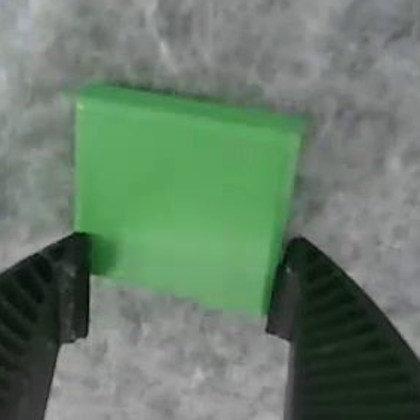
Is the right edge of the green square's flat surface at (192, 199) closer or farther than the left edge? Closer.
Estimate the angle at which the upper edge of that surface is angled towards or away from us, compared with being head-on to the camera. Towards by 32 degrees.
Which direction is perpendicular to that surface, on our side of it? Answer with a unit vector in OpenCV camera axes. (-0.15, 0.53, -0.84)
